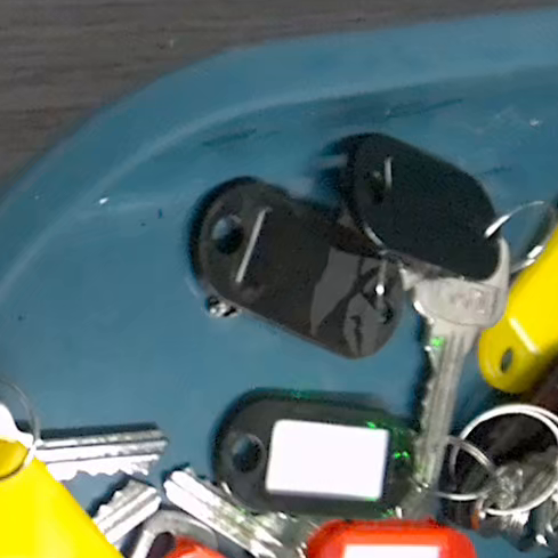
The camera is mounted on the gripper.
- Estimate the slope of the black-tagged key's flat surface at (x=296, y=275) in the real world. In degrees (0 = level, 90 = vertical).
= 6°
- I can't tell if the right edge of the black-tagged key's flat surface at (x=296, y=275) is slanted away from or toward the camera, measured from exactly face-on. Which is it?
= away from the camera
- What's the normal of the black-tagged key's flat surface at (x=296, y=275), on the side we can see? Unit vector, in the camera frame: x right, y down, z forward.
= x=0.60, y=0.13, z=-0.79
